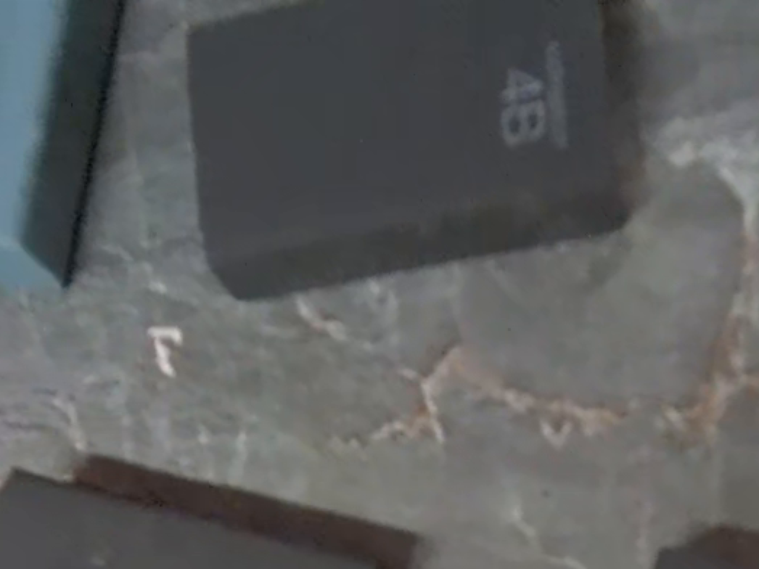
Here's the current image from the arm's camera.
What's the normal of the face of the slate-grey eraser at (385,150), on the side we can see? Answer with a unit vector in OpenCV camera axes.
x=-0.29, y=-0.44, z=-0.85
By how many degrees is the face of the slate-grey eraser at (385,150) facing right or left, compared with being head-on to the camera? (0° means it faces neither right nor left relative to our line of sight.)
Left by 19 degrees.
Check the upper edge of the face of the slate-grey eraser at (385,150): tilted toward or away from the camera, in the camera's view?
Away from the camera.
